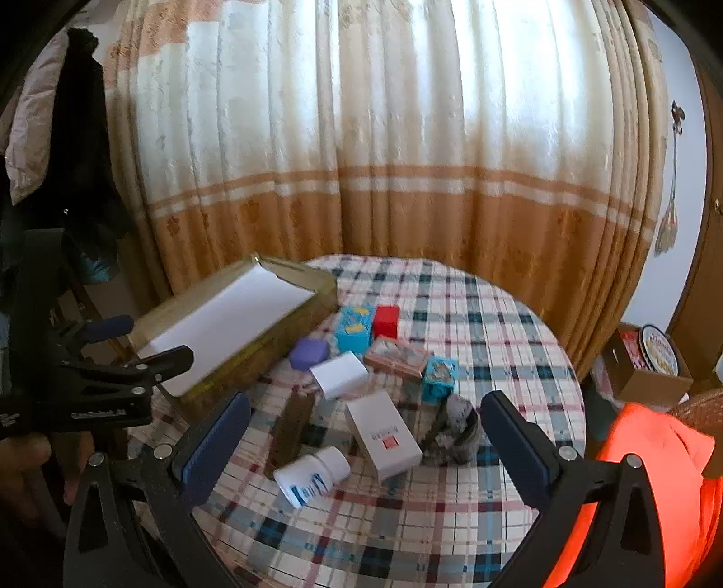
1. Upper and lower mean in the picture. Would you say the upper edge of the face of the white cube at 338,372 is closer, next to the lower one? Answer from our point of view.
no
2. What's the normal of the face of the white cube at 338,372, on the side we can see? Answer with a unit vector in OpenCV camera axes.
x=-0.06, y=-0.85, z=-0.53
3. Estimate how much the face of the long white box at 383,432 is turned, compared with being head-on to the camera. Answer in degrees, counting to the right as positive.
0
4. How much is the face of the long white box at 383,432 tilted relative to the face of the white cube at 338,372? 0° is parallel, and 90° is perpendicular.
1°
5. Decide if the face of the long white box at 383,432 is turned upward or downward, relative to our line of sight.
up
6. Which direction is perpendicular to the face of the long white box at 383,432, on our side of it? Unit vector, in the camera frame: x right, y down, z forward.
x=-0.06, y=-0.86, z=-0.51
